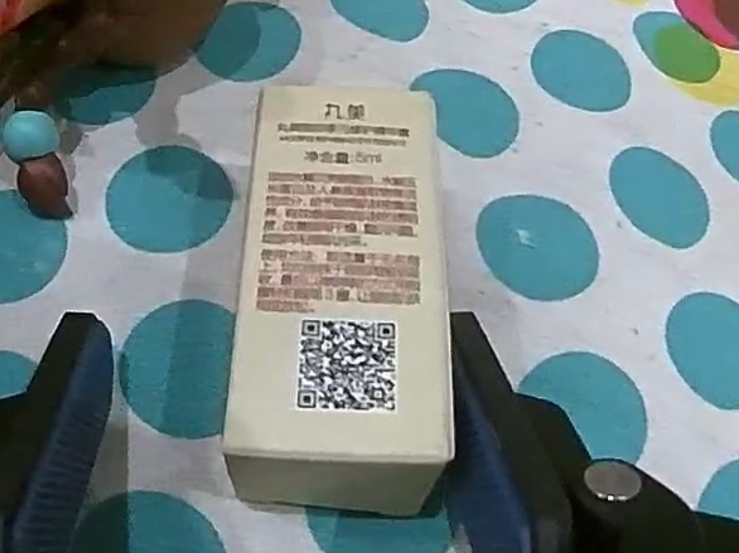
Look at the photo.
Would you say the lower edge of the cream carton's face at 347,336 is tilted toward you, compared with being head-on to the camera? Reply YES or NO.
YES
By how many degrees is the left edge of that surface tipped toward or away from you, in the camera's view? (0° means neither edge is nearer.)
toward by 1°
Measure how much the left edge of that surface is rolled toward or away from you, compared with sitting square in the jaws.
away by 5°
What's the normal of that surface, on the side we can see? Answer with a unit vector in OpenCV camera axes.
x=0.04, y=-0.39, z=-0.92
